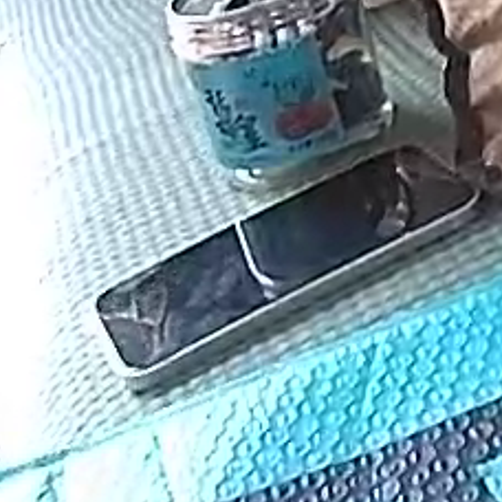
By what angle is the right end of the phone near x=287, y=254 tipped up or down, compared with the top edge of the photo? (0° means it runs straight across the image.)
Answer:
28 degrees up
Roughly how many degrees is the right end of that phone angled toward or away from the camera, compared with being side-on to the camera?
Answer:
12 degrees away
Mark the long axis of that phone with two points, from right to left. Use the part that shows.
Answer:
x=466, y=163 and x=112, y=350
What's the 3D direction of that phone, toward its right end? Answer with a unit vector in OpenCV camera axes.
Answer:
[0.88, -0.44, 0.17]
